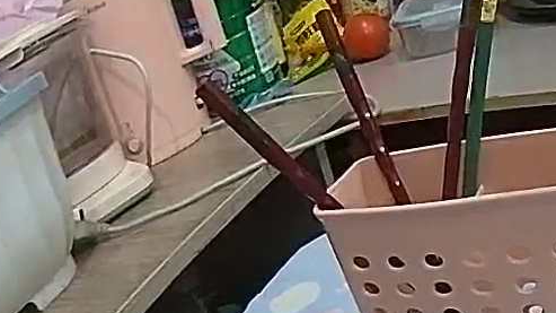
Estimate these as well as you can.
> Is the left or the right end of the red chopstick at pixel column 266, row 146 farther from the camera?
right
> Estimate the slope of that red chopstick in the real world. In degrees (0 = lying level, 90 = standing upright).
64°
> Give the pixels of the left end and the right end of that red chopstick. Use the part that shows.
column 196, row 80 and column 338, row 212
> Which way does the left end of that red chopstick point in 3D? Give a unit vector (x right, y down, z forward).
[-0.73, -0.65, -0.22]
